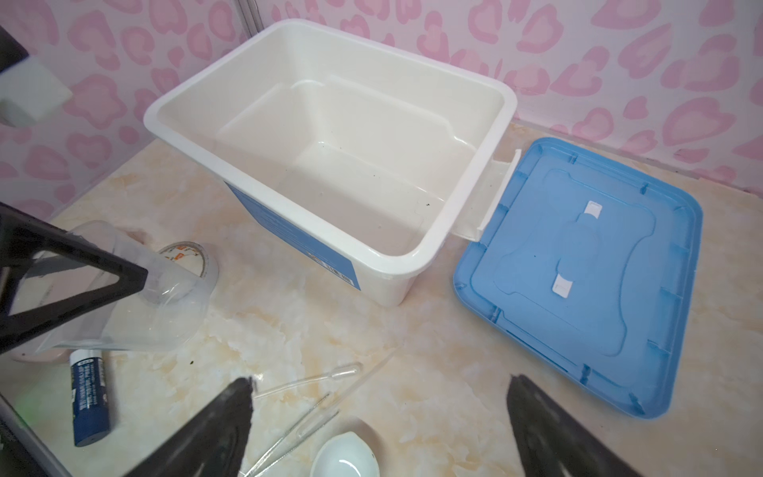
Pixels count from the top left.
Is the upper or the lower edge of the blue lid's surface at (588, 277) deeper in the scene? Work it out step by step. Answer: Normal (right, down, forward): (-0.03, -0.50, -0.86)
Result: The upper edge.
